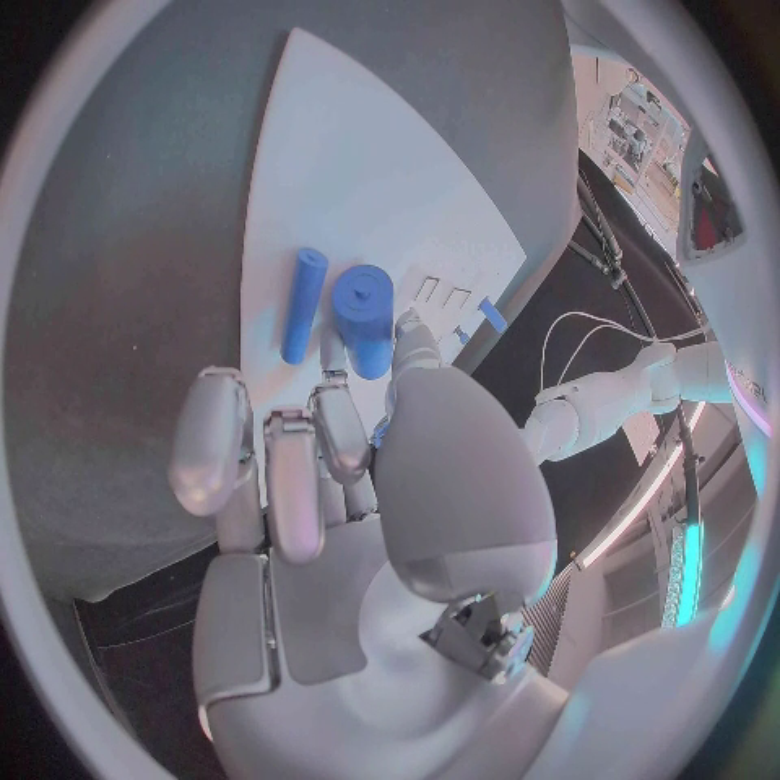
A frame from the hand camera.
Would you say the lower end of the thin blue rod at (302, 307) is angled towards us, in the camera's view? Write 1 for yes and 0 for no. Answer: 0
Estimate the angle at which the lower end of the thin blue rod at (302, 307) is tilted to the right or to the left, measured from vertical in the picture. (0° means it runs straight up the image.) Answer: 12 deg left
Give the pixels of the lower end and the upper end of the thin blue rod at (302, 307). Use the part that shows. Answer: (290, 364) and (316, 250)
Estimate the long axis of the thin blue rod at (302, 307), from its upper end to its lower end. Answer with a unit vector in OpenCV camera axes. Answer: [-0.46, 0.62, 0.64]
